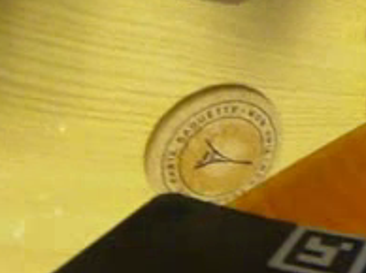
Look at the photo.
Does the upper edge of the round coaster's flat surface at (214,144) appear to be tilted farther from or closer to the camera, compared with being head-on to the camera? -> Closer to the camera.
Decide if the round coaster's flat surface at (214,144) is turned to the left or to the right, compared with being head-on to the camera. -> To the right.
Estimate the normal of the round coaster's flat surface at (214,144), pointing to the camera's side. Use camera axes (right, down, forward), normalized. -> (0.58, 0.32, -0.75)
